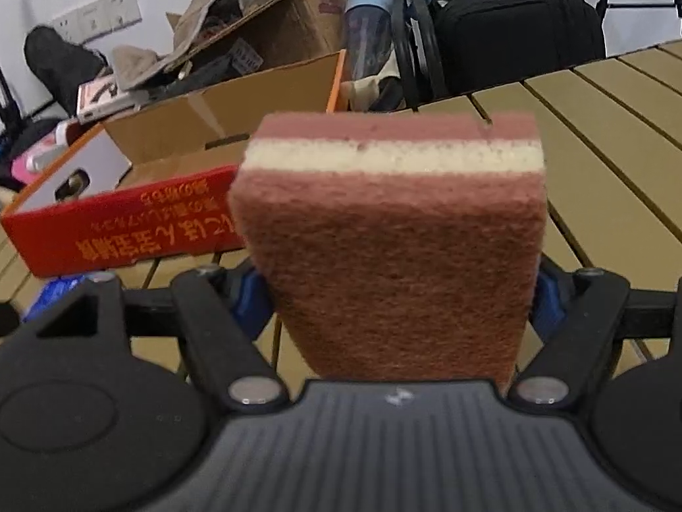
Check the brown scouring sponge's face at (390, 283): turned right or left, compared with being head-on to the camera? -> left
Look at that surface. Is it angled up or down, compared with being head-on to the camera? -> down
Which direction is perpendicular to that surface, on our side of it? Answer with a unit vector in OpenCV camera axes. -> [-0.17, 0.71, -0.69]
